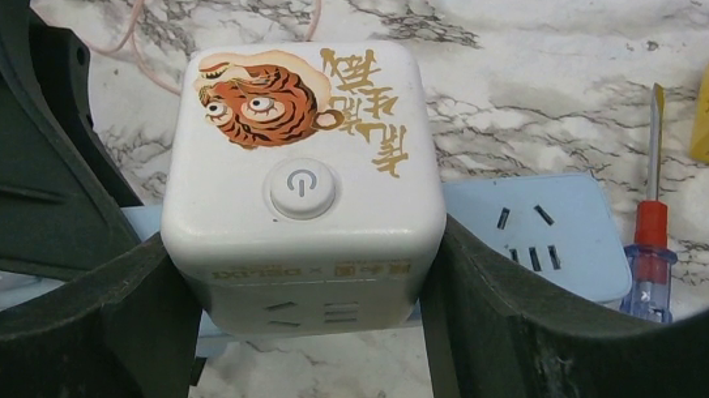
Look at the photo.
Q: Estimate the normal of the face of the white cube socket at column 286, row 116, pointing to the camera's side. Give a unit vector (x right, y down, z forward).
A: (0.04, -0.43, -0.90)
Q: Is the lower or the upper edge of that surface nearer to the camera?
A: the lower edge
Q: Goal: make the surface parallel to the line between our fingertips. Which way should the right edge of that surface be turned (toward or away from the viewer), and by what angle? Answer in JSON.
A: {"turn": "toward", "degrees": 2}
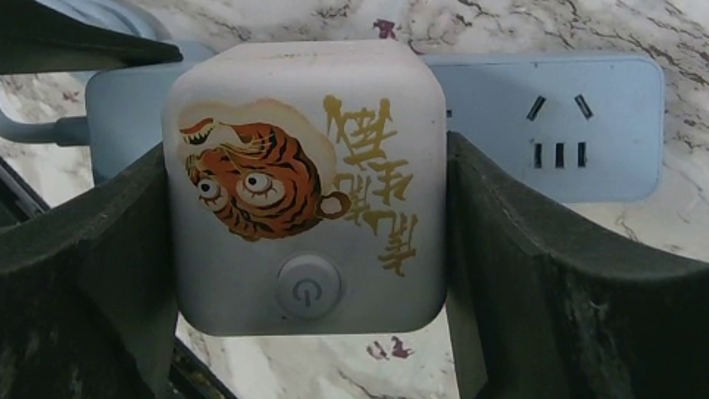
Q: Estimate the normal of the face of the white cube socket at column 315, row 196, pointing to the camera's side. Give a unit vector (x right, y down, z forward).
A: (0.00, 0.29, -0.96)
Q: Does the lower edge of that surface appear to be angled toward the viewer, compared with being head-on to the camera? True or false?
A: false
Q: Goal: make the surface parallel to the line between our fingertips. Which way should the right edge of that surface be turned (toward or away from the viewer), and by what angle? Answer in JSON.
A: {"turn": "none", "degrees": 0}
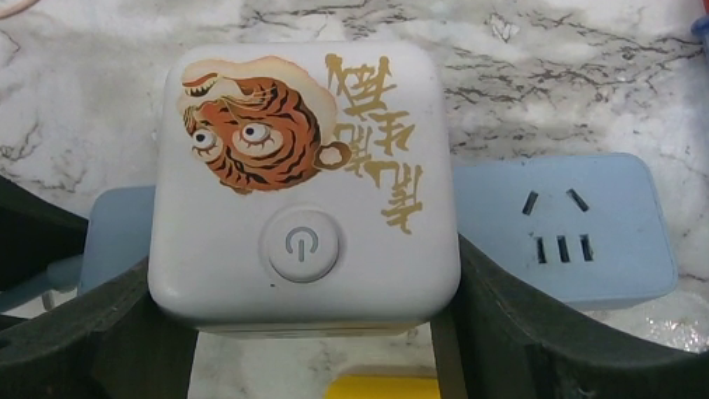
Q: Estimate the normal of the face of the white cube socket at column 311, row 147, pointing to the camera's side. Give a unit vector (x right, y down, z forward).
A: (0.01, -0.32, -0.95)
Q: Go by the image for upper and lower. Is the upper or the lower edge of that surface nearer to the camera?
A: the lower edge
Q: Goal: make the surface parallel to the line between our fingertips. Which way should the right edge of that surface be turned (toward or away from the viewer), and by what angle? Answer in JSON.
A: {"turn": "toward", "degrees": 1}
